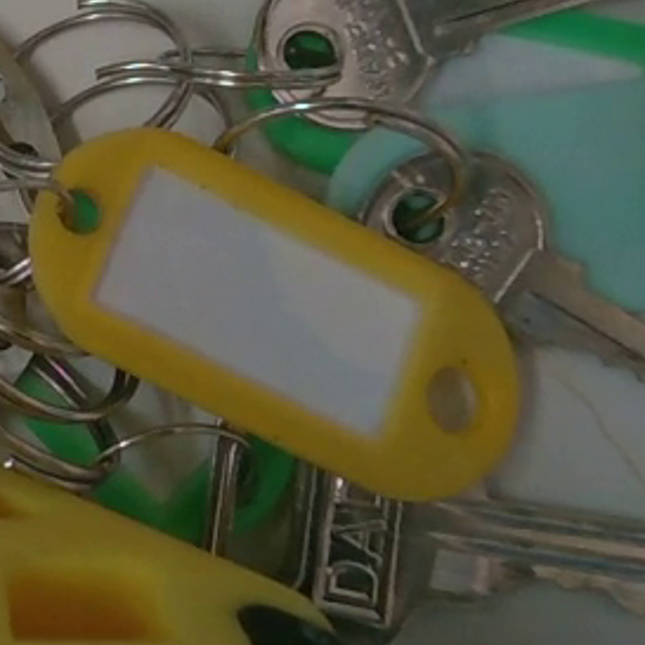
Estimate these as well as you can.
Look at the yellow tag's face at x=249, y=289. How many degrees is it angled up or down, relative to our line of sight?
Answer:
5 deg up
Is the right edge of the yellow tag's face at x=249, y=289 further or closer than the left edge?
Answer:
further
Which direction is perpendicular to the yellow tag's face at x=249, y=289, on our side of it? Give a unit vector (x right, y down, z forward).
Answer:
[0.36, -0.05, -0.93]
